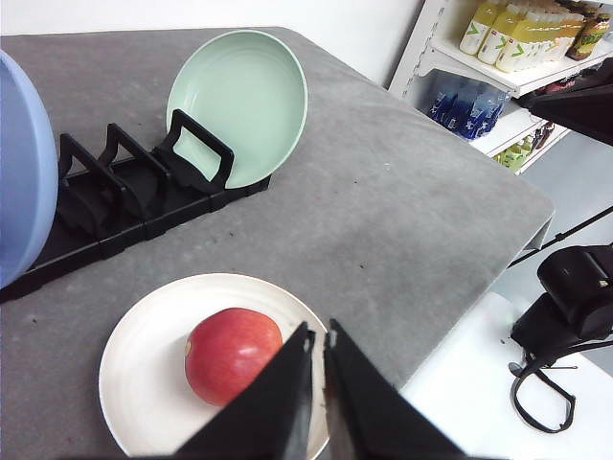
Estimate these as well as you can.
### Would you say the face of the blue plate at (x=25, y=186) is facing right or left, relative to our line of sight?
left

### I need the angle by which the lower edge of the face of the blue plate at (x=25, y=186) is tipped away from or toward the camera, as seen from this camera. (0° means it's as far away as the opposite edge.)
3° away from the camera

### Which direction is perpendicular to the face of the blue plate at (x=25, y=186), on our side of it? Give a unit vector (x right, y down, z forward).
x=-0.63, y=0.07, z=-0.77

